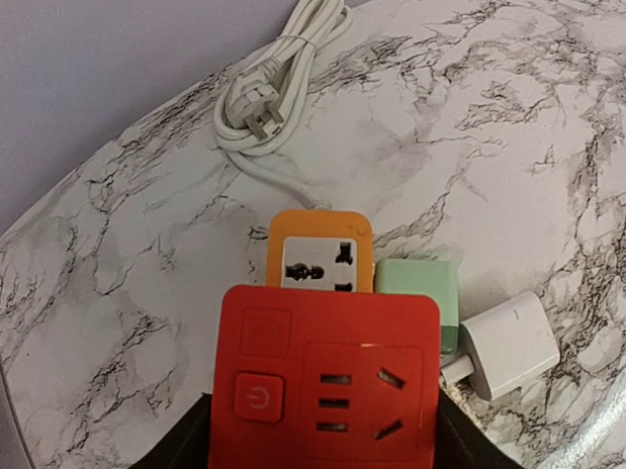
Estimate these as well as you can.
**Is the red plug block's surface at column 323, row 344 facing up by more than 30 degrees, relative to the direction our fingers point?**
yes

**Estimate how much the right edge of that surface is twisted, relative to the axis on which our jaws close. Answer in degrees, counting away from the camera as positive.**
1

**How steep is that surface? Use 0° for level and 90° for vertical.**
7 degrees

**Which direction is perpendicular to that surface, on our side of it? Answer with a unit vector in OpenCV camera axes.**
(-0.01, -0.32, -0.95)

